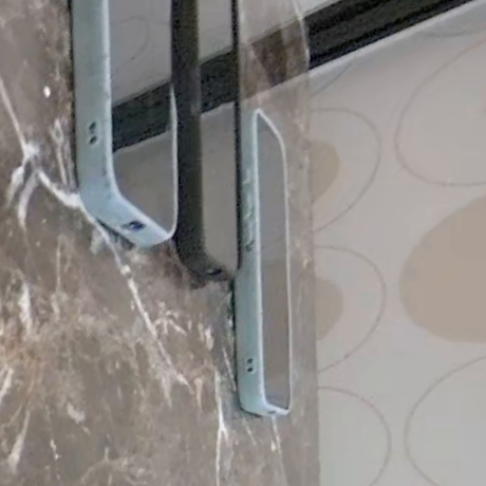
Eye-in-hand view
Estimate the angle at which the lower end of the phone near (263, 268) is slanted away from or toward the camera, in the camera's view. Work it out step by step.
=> Ends: lower (263, 418); upper (264, 106)
Axis, upper to lower (right, down, forward): x=0.12, y=0.94, z=-0.32
Result: toward the camera by 18°
